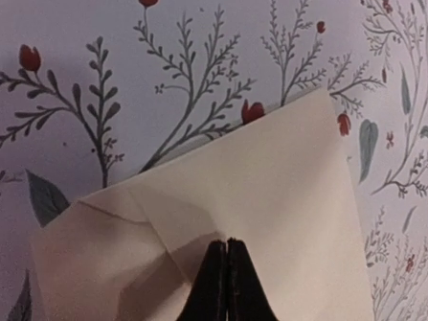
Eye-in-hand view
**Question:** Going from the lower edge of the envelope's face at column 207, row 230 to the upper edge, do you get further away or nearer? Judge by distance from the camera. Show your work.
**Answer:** Normal (right, down, forward): [0.52, 0.08, -0.85]
Result: nearer

